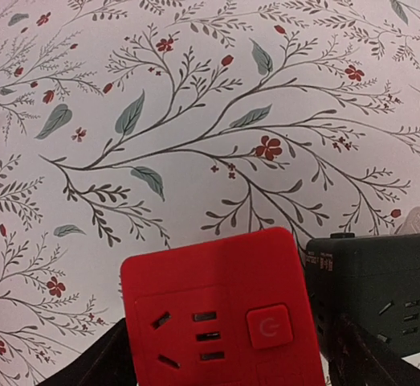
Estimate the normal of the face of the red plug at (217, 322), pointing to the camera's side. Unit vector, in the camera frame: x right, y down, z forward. (-0.15, -0.24, -0.96)
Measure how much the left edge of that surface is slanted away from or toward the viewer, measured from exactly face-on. 8 degrees away
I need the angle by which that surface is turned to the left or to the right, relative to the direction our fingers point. 6 degrees left
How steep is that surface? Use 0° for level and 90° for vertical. 7 degrees
